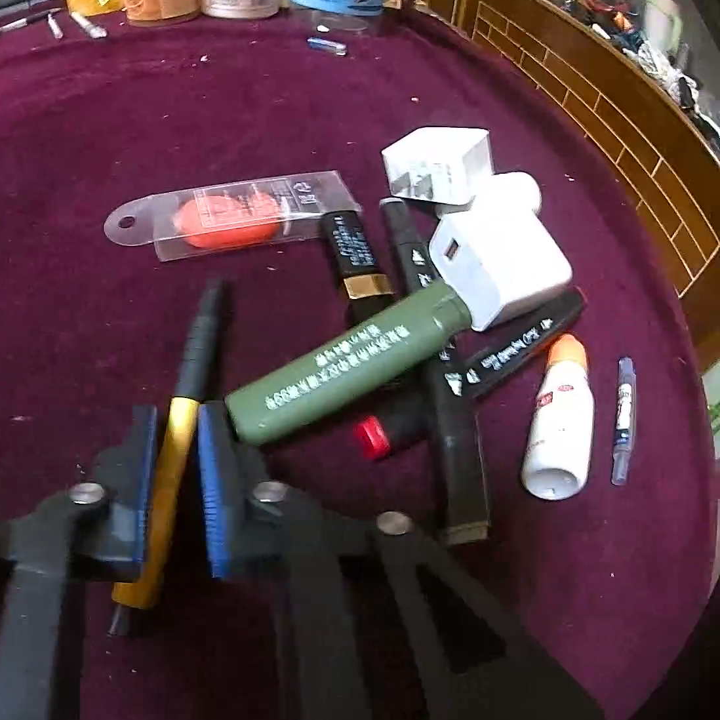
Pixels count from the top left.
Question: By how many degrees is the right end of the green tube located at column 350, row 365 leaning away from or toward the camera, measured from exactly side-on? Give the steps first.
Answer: Ends: right column 461, row 297; left column 232, row 425
Axis, left to right (right, down, forward): [0.88, -0.47, 0.11]
Result: 5° away from the camera

